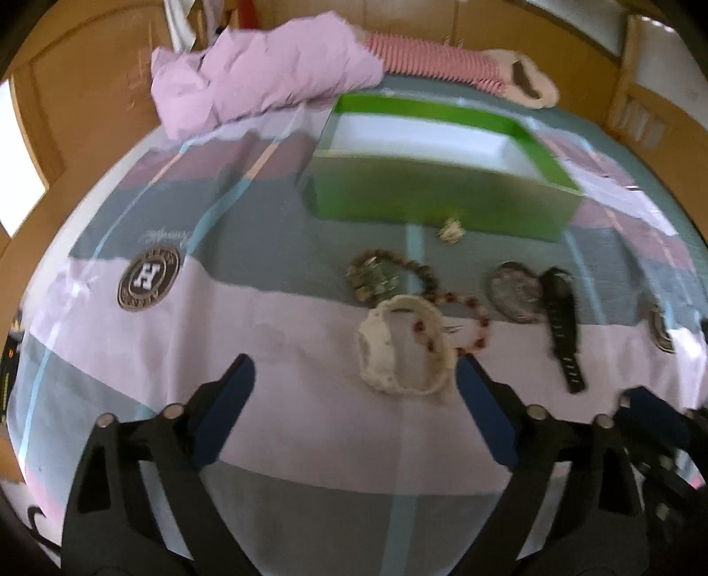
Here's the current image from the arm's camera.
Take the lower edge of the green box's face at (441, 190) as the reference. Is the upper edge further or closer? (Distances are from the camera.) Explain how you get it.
Normal (right, down, forward): (-0.06, 0.83, -0.56)
Result: Closer.
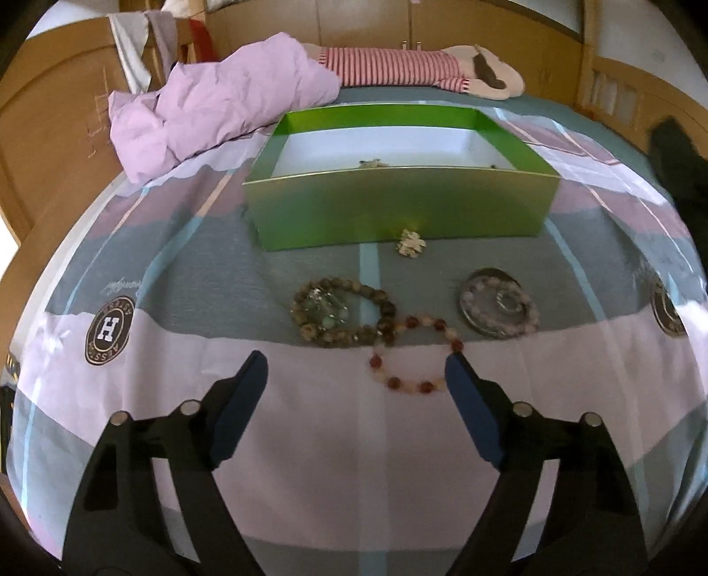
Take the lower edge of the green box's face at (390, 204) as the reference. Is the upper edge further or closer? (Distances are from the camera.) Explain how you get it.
Normal (right, down, forward): (0.05, 0.79, -0.61)
Result: Closer.
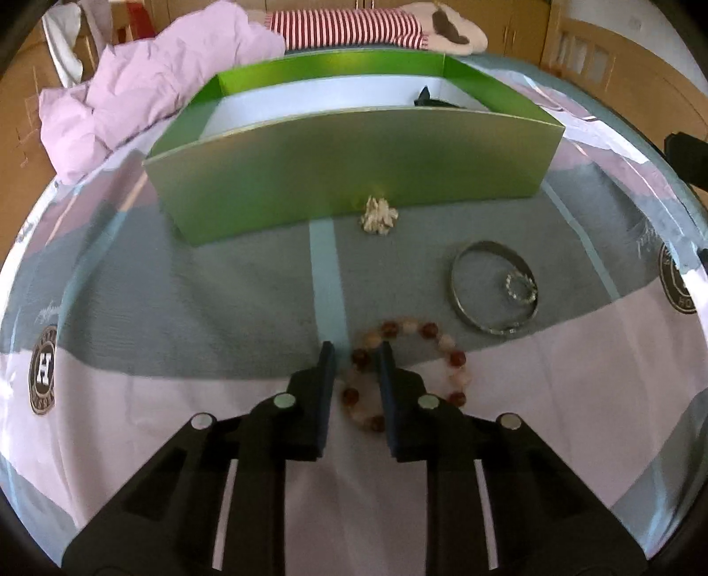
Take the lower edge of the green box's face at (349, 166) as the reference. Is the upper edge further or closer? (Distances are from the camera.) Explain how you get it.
Normal (right, down, forward): (0.20, 0.85, -0.49)
Result: Closer.
